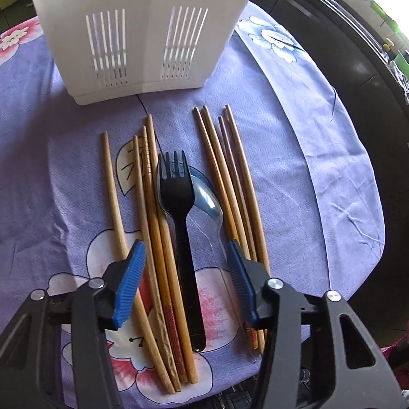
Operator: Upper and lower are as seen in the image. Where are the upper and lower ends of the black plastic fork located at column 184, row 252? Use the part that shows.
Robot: column 171, row 151 and column 198, row 351
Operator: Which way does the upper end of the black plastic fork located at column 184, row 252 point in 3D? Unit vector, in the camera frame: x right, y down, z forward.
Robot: (-0.14, -0.99, 0.06)
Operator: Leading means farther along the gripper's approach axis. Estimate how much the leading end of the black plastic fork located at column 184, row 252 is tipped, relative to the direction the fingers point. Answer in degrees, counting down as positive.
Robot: -67
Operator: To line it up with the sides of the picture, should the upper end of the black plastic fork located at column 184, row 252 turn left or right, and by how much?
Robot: Turn it right by 8 degrees
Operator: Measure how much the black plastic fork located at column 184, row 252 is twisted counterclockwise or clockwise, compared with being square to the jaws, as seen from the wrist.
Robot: Counterclockwise by 8 degrees
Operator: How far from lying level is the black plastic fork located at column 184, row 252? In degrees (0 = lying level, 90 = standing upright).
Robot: 4 degrees
